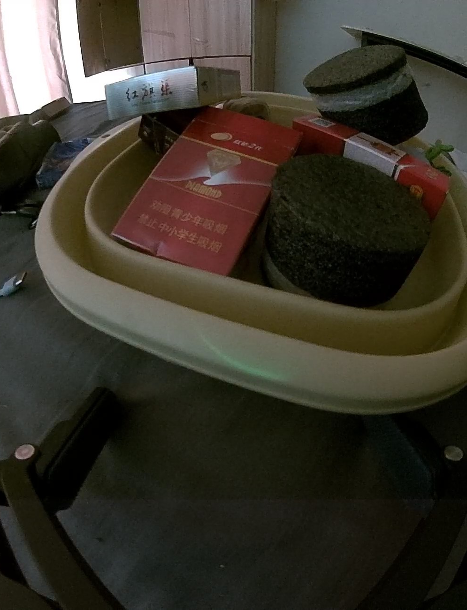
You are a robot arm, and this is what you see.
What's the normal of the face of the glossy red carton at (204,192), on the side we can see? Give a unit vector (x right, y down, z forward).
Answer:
(0.01, -0.23, -0.97)
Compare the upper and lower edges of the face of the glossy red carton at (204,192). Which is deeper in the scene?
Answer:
Upper.
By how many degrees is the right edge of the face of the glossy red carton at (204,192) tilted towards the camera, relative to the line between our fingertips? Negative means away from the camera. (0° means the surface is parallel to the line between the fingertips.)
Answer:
0
